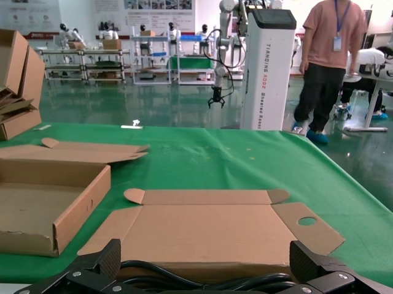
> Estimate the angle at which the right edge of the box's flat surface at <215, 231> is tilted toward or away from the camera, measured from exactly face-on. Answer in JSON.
{"direction": "away", "degrees": 2}
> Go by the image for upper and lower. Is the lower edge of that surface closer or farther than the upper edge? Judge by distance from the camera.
closer
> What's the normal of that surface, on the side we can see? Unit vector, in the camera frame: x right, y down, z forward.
x=-0.01, y=-0.99, z=-0.15
